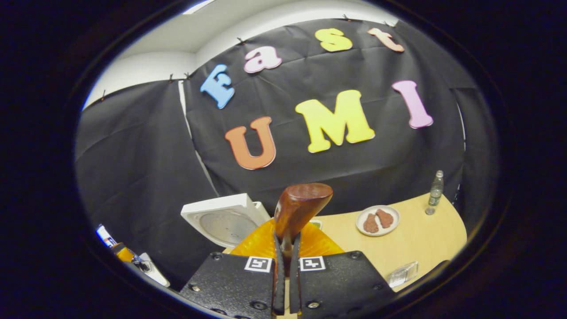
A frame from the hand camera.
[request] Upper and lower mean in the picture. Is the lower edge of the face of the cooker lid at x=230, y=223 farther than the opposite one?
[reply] yes
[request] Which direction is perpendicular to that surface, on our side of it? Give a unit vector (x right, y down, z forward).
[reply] x=0.03, y=0.43, z=-0.90
